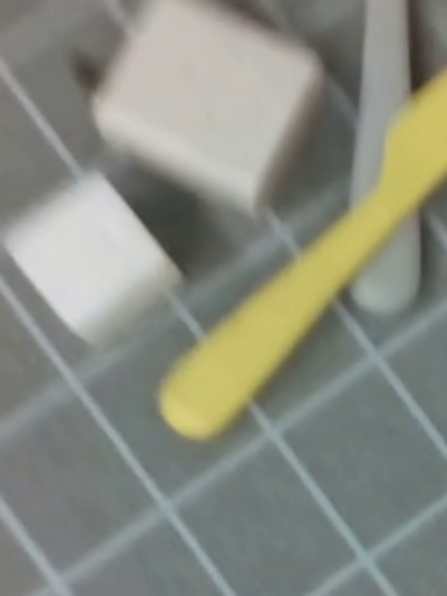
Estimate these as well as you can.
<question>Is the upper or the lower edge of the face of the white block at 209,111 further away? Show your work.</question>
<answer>Normal (right, down, forward): (-0.04, -0.27, -0.96)
Result: the upper edge</answer>
